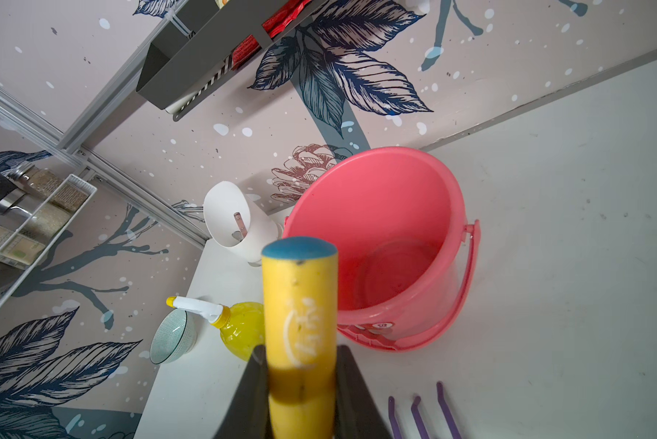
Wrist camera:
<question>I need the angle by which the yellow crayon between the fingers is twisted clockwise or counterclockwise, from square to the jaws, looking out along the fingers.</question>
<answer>0 degrees</answer>
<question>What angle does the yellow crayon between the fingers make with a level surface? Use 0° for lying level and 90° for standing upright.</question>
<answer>36 degrees</answer>
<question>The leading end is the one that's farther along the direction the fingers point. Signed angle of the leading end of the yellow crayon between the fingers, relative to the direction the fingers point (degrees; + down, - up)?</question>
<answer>-66</answer>
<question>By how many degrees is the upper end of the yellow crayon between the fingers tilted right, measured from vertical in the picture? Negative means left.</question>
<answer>0</answer>
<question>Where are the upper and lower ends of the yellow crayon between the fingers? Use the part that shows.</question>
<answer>(301,236) and (301,438)</answer>
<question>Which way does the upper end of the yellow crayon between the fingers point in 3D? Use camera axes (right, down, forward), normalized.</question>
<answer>x=0.01, y=-1.00, z=-0.05</answer>
